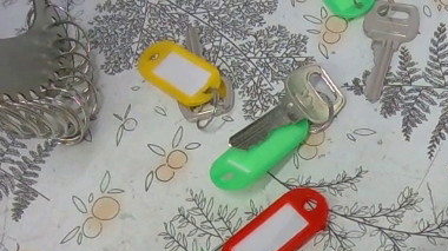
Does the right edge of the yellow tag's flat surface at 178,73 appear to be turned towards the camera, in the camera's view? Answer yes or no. Yes
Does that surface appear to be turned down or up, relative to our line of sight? Up
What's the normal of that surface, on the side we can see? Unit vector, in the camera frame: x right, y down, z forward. x=-0.47, y=-0.54, z=-0.70
